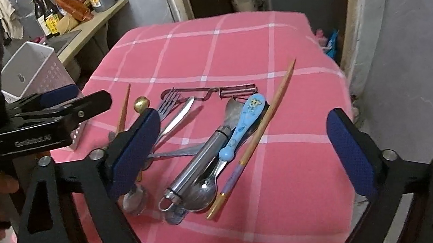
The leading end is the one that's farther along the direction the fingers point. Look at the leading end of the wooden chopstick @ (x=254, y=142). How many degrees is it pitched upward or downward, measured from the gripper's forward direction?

27° upward

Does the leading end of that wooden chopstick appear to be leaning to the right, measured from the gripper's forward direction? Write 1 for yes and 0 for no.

1

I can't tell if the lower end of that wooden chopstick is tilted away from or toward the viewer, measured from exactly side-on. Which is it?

Toward the viewer

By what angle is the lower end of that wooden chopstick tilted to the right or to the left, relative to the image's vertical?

29° to the left

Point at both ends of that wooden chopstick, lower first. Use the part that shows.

(x=208, y=219) and (x=295, y=59)

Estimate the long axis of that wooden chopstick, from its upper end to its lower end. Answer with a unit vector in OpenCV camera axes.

(-0.52, 0.77, -0.37)

